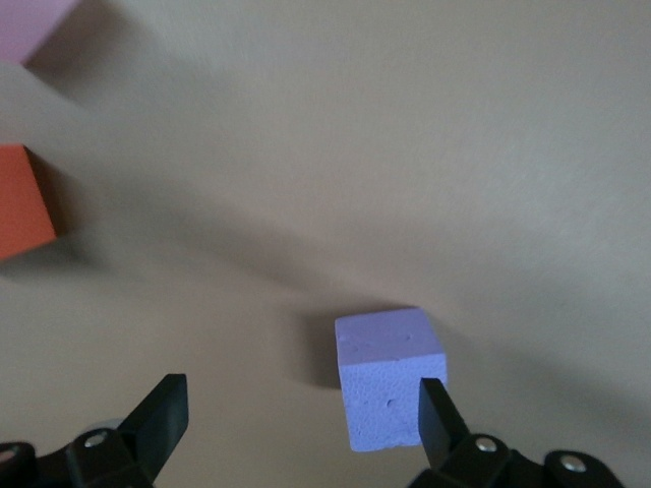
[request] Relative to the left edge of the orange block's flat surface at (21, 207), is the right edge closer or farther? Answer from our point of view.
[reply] Farther.
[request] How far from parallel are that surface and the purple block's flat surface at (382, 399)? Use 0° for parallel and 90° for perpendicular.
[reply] 90°.
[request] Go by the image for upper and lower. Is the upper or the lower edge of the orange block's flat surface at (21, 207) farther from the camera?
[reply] The upper edge.
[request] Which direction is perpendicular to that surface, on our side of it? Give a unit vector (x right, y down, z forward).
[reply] (0.99, -0.16, -0.04)
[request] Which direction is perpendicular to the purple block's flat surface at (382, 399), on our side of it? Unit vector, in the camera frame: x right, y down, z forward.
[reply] (0.00, 0.28, -0.96)
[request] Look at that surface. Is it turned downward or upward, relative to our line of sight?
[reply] Downward.
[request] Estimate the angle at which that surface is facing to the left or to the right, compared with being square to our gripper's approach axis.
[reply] 0°.
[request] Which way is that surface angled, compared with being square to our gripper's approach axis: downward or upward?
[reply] Downward.
